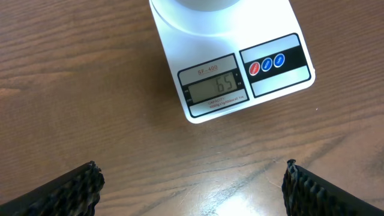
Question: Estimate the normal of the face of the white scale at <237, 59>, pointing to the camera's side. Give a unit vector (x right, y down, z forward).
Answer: [-0.04, 0.00, -1.00]

